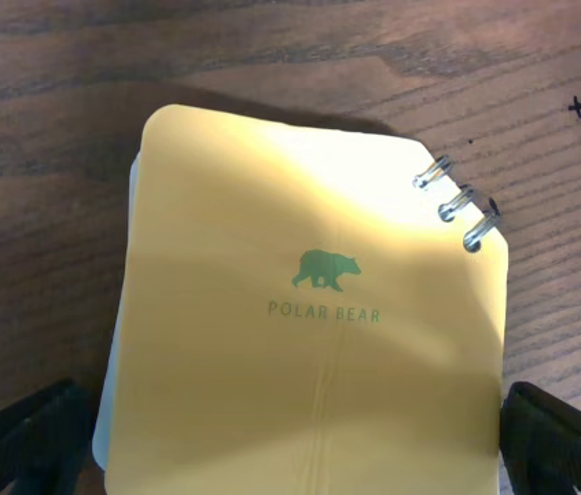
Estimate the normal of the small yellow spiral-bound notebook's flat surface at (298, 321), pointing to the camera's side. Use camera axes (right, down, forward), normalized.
(0.17, -0.10, -0.98)
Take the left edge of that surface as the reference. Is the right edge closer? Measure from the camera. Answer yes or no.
No
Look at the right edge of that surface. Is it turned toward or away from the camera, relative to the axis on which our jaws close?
Away from the camera
